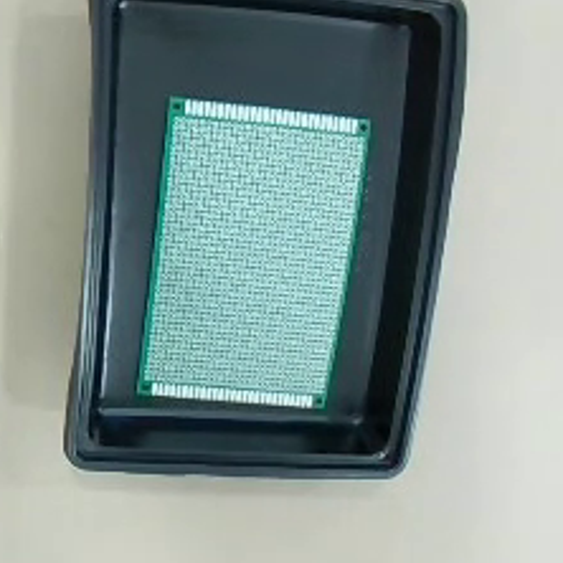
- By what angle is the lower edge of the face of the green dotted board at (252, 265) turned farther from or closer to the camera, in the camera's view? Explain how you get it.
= Normal (right, down, forward): [0.23, 0.27, -0.94]
Result: 15° farther
